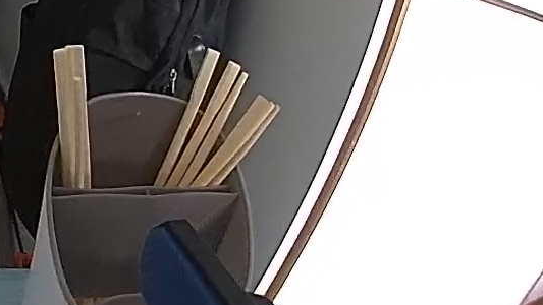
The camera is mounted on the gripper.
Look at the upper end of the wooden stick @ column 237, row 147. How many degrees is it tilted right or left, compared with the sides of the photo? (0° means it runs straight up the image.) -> 39° right
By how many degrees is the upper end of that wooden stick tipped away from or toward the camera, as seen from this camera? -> 7° toward
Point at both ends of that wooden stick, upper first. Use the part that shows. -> column 272, row 101 and column 200, row 192
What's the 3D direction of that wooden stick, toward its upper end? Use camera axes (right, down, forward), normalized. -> [0.65, -0.76, -0.09]
